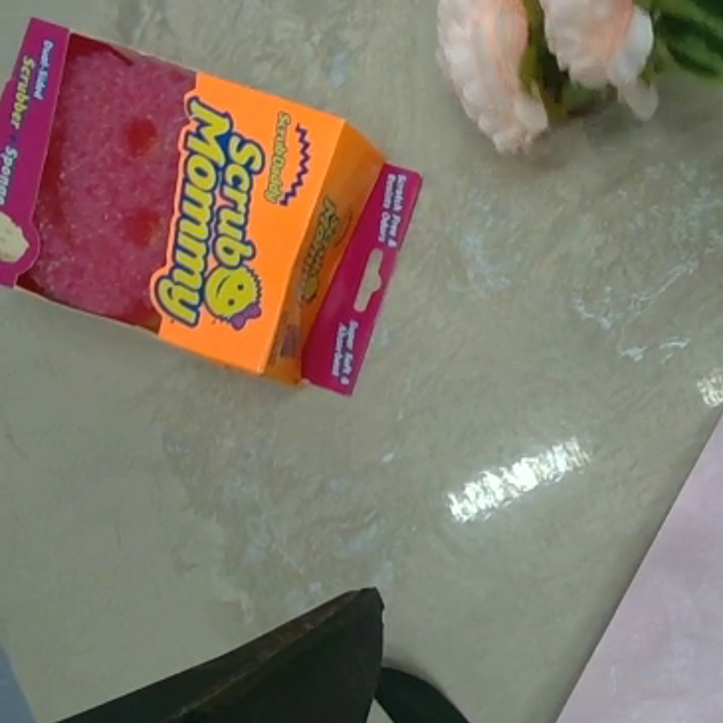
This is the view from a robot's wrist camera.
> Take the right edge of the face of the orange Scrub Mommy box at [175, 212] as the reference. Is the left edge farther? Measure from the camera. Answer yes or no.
yes
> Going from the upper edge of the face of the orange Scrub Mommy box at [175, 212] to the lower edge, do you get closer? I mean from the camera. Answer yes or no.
yes
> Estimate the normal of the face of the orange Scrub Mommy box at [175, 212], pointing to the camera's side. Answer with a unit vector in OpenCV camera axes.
(-0.40, -0.13, -0.91)
